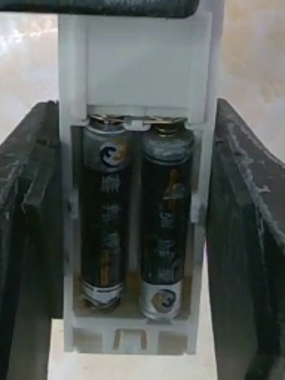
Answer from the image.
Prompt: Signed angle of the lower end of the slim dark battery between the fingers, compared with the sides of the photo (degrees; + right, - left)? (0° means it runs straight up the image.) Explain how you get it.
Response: Ends: lower (x=159, y=318); upper (x=170, y=121)
Result: -3

